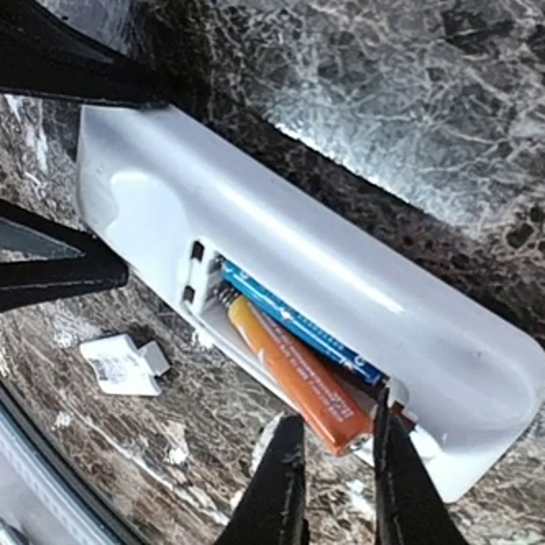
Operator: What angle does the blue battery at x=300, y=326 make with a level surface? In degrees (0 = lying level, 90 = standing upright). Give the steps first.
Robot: Ends: right x=381, y=382; left x=221, y=266
Axis, left to right (right, down, forward): (0.73, 0.53, -0.42)
Up: (-0.60, 0.40, -0.70)
Result: 4 degrees
